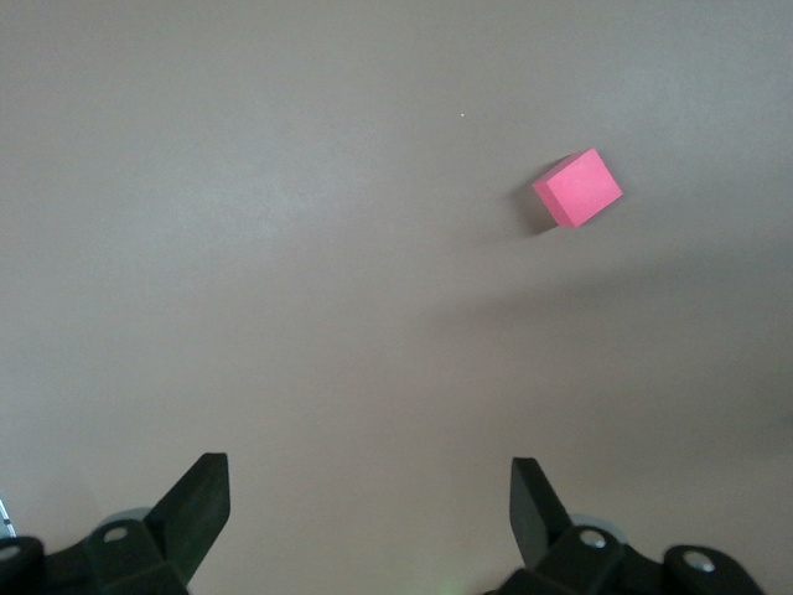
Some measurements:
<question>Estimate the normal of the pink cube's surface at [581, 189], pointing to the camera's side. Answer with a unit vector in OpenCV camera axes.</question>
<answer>[-0.05, 0.18, -0.98]</answer>
